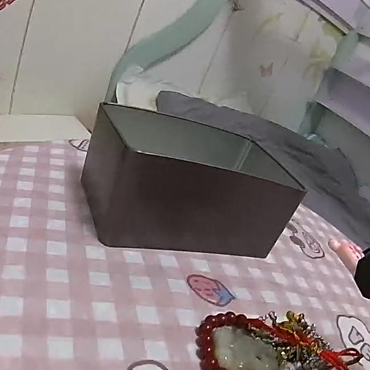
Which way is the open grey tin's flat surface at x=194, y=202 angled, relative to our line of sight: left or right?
right
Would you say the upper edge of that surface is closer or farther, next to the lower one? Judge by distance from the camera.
closer
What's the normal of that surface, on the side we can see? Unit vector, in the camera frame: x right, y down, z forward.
(0.35, 0.52, -0.78)
